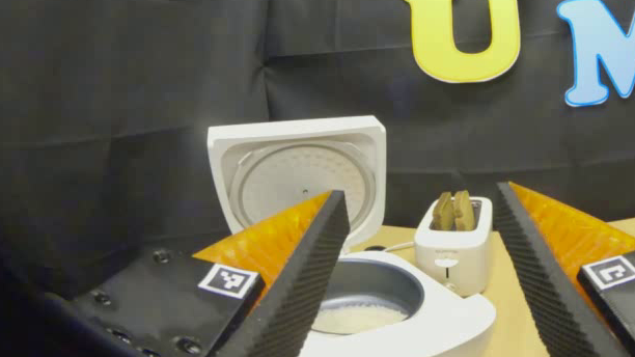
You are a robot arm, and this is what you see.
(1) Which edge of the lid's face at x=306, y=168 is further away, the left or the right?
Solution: Right.
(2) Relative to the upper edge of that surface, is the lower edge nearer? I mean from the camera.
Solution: No.
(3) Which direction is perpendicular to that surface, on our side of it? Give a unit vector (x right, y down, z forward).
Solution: (0.23, 0.56, -0.80)
